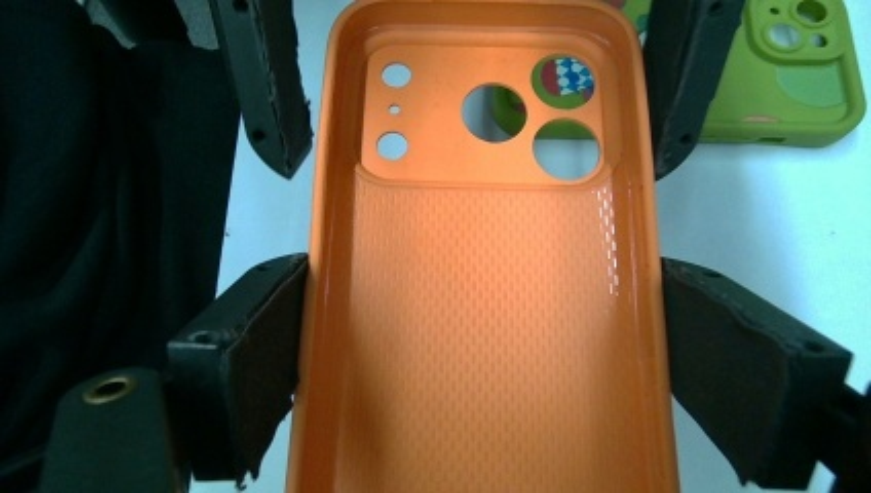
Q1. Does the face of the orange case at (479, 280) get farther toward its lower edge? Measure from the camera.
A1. no

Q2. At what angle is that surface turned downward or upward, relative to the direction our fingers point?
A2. upward by 31 degrees

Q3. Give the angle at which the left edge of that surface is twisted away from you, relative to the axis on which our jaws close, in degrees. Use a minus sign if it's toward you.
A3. 1

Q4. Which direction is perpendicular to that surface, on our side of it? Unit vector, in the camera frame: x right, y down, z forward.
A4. (-0.01, -0.23, -0.97)

